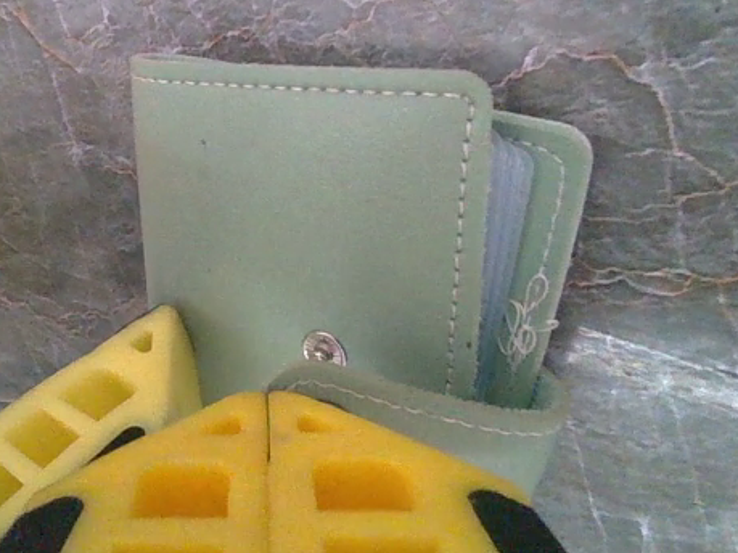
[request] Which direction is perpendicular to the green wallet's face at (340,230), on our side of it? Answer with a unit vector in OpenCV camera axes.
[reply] (-0.44, 0.40, -0.81)
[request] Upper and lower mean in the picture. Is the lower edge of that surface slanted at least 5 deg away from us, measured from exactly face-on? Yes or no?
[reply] Yes.
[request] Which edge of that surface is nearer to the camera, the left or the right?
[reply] Right.
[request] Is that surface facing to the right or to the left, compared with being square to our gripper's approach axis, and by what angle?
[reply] Left by 34 deg.
